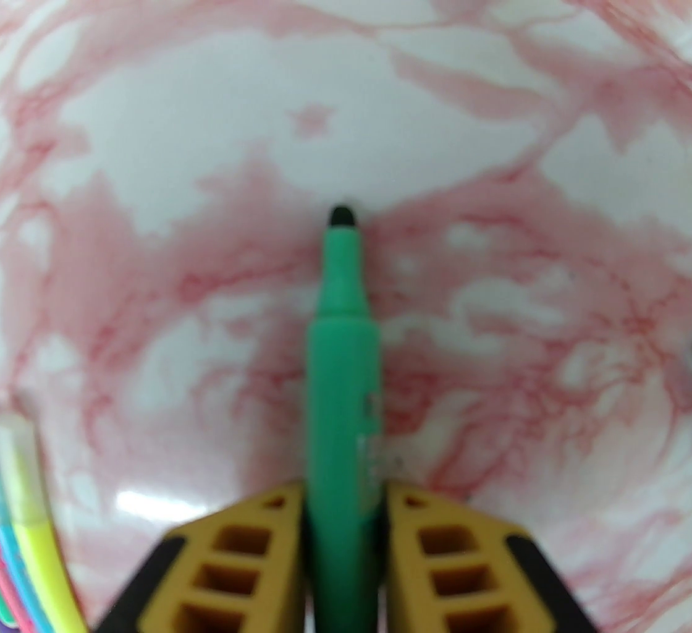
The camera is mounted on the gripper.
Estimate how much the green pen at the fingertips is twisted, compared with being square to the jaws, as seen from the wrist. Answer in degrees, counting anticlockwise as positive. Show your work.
Ends: upper <342, 206>; lower <347, 632>
Axis, lower to upper (right, down, forward): [-0.01, -0.99, 0.12]
Fingers: [0.00, -0.50, 0.87]
Result: 0
